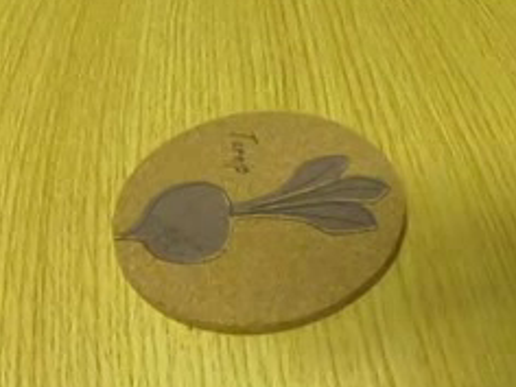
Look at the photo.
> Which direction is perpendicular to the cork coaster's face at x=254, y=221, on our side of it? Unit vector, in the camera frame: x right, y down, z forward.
(-0.09, -0.65, -0.76)
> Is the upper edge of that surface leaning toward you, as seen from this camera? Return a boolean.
False
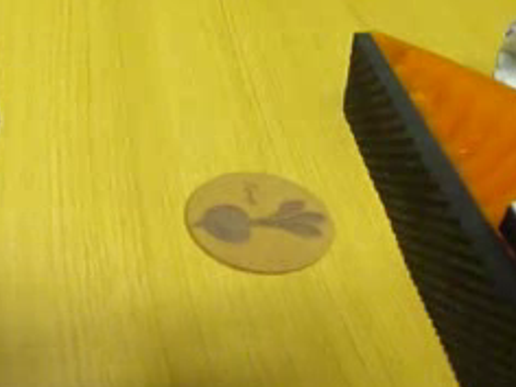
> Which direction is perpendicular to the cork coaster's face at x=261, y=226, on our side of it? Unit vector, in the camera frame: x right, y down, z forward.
(0.35, -0.56, -0.75)
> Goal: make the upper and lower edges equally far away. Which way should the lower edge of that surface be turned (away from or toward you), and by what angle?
Turn it 33 degrees away from me.
